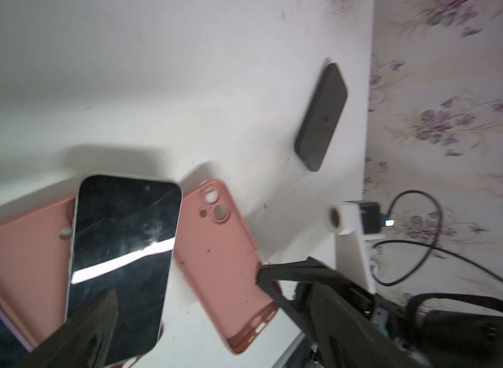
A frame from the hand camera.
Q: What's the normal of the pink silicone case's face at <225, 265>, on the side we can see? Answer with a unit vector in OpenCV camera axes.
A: (0.52, -0.04, -0.86)
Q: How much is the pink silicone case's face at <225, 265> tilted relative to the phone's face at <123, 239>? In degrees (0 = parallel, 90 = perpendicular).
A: 17°
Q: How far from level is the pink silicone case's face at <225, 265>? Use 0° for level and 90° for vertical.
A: 19°
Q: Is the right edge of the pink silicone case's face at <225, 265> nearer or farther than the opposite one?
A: Farther
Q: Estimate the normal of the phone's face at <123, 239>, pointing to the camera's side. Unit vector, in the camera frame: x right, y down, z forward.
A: (0.63, 0.21, -0.74)
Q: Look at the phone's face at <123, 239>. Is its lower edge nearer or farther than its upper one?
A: Farther
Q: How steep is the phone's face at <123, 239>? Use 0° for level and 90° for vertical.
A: 8°
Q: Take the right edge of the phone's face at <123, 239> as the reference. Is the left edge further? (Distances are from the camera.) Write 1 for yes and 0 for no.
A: 0
